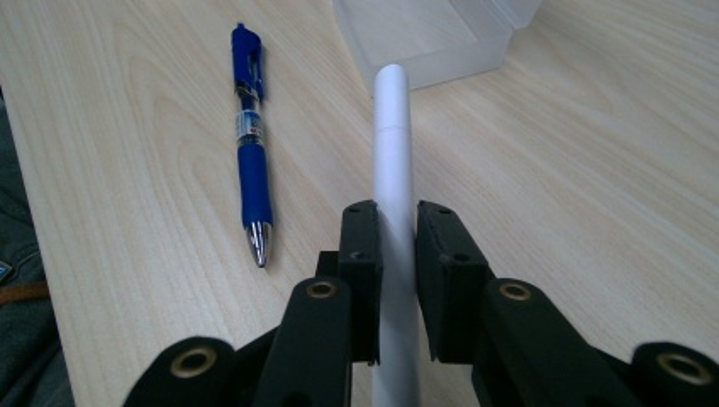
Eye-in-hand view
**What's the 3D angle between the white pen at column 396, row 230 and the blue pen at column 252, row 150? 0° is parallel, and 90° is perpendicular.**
17 deg.

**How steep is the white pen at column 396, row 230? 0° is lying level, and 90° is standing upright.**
13 deg.

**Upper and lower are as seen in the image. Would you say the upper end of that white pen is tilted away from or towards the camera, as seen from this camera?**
Away from the camera.

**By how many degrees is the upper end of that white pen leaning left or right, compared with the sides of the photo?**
3 deg left.

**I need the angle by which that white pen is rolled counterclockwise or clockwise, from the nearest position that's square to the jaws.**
1 deg counterclockwise.

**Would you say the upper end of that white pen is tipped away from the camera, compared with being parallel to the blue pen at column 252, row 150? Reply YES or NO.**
NO

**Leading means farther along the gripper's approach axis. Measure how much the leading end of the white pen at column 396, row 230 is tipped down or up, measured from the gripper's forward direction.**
55 deg up.

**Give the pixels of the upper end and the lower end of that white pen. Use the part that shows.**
column 388, row 65 and column 405, row 406

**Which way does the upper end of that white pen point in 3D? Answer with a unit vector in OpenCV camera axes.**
x=-0.02, y=-0.96, z=0.30

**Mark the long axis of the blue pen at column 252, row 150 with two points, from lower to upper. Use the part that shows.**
column 259, row 267 and column 245, row 23

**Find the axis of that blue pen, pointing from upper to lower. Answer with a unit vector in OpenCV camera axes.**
x=0.19, y=0.85, z=-0.50

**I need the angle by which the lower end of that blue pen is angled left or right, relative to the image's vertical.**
3 deg right.

